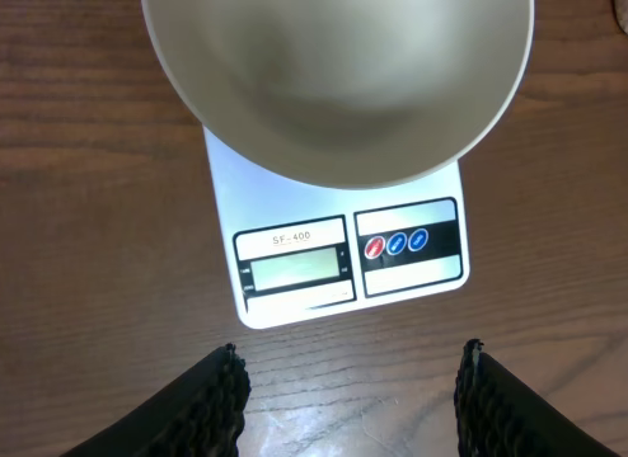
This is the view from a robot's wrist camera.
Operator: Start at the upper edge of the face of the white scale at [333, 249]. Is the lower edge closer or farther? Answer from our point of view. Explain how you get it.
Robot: Normal (right, down, forward): x=0.09, y=0.11, z=-0.99
Result: Farther.
